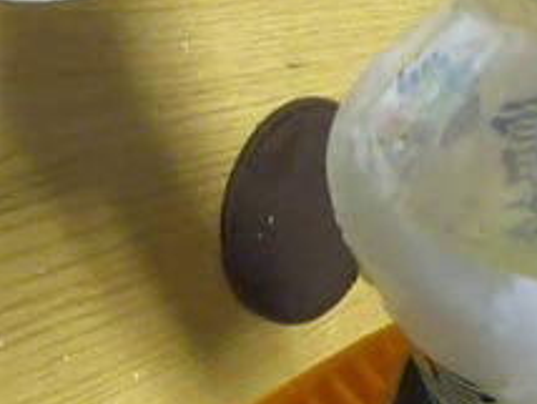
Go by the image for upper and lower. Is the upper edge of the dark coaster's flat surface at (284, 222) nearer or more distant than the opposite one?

nearer

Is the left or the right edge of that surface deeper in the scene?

right

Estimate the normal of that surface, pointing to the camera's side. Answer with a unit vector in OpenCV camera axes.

[0.78, 0.16, -0.60]

